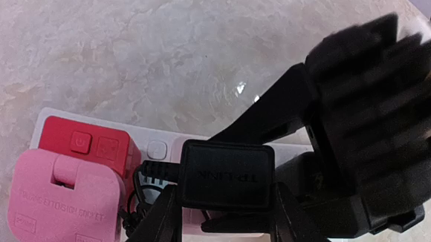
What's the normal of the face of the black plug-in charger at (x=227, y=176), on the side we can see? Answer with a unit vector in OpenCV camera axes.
(-0.01, -0.22, -0.97)

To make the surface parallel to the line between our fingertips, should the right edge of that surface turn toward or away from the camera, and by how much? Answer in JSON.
{"turn": "toward", "degrees": 1}

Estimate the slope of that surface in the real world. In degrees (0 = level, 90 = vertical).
12°.

